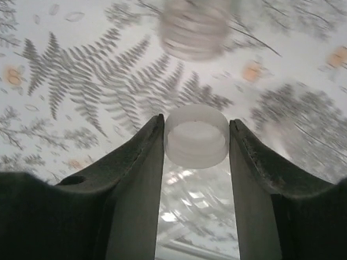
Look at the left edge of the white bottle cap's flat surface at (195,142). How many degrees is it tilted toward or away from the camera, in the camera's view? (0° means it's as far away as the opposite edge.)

5 deg away

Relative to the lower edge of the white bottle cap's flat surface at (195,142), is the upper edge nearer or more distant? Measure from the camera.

nearer

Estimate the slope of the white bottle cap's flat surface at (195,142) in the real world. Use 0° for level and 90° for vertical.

7 deg

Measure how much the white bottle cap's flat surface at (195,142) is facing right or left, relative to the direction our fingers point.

3 deg left

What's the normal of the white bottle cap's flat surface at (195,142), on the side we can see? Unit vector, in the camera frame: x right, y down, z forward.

[-0.13, 0.55, -0.83]

